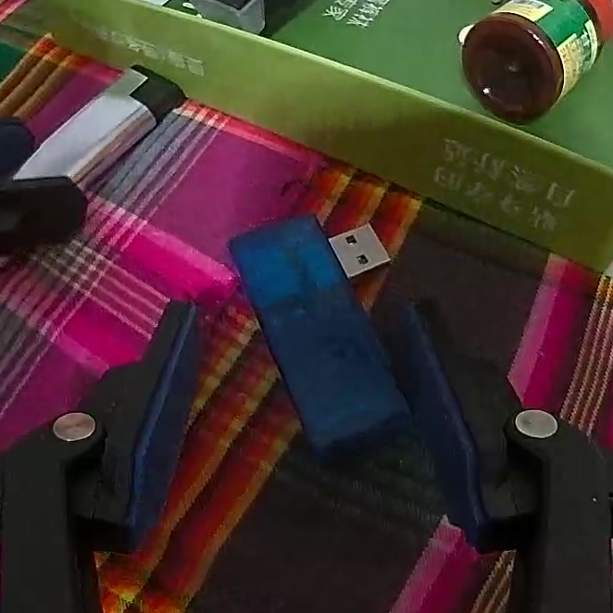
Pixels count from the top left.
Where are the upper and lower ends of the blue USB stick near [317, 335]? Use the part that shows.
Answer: [274, 221] and [362, 447]
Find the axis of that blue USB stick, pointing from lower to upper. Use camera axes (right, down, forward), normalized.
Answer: [-0.32, -0.84, 0.44]
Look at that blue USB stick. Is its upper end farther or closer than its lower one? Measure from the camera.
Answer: Farther.
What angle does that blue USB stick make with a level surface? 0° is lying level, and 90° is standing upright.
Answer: 2°.
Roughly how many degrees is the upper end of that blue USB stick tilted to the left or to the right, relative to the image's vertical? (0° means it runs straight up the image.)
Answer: 21° left.
